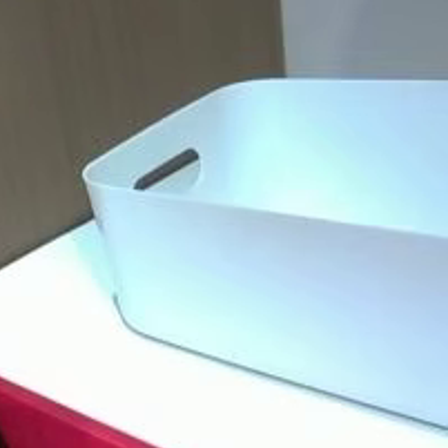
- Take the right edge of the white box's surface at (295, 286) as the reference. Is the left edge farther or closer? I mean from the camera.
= Farther
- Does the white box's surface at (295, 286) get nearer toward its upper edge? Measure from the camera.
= Yes
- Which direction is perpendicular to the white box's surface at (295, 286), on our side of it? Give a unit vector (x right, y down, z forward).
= (-0.52, 0.51, -0.68)
